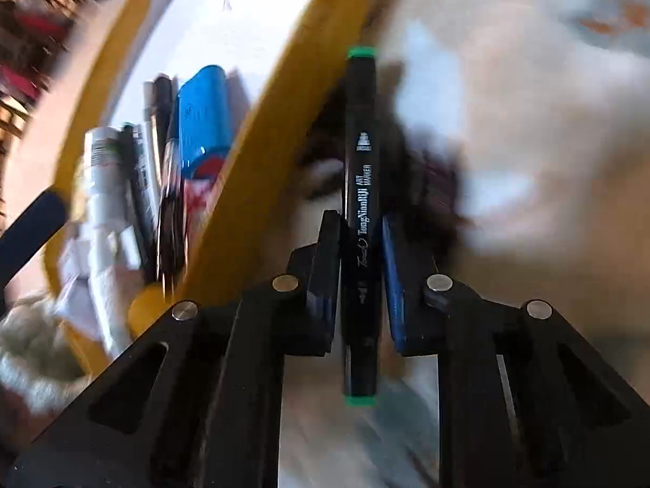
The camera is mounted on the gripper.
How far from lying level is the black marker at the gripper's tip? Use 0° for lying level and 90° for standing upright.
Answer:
0°
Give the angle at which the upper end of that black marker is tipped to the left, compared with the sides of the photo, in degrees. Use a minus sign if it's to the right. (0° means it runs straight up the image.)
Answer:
0
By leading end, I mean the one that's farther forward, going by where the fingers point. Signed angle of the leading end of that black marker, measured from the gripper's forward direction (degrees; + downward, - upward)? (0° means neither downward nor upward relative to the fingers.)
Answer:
-60
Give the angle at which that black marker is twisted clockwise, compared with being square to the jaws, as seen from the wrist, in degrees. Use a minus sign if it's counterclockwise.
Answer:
-1
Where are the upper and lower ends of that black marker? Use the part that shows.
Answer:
<360, 47> and <362, 404>
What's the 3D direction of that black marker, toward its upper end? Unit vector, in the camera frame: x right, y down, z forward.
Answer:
[0.01, -1.00, -0.03]
